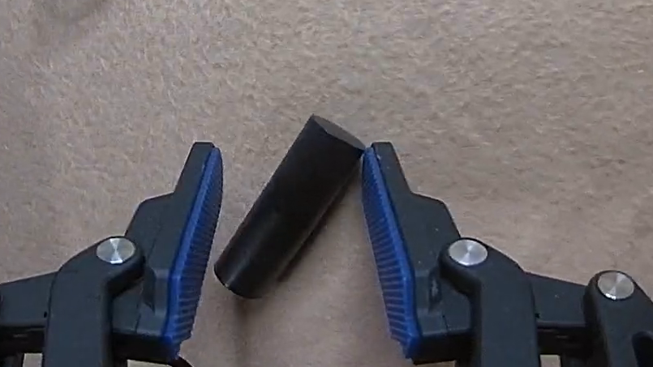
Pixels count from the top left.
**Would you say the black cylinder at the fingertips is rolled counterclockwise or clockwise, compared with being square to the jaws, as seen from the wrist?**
clockwise

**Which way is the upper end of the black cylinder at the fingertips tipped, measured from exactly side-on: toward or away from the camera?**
toward

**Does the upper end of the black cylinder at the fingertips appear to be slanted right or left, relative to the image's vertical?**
right

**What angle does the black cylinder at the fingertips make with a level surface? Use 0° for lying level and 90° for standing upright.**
1 degree

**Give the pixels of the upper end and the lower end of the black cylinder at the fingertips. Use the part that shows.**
column 342, row 129 and column 233, row 292

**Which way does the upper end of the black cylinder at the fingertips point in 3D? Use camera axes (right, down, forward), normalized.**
[0.53, -0.82, -0.22]

